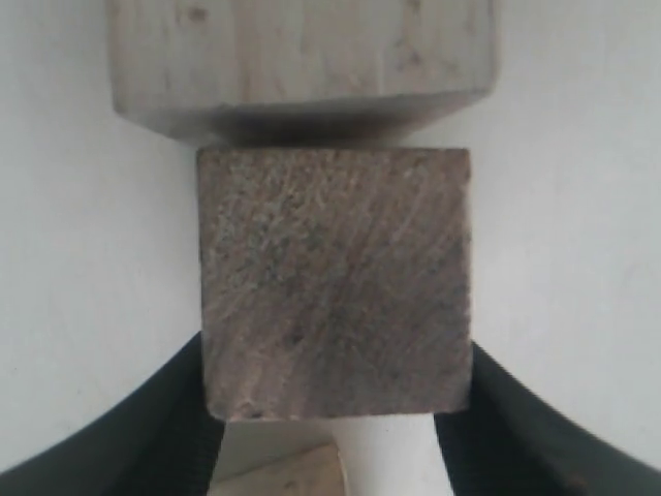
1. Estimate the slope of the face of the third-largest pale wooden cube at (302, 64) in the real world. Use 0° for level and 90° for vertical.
2 deg
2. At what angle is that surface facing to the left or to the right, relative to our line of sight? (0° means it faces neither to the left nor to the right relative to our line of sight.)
2 deg to the right
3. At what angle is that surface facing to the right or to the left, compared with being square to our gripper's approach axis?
4 deg to the right
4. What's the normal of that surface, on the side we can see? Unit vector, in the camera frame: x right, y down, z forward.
x=0.08, y=0.17, z=-0.98
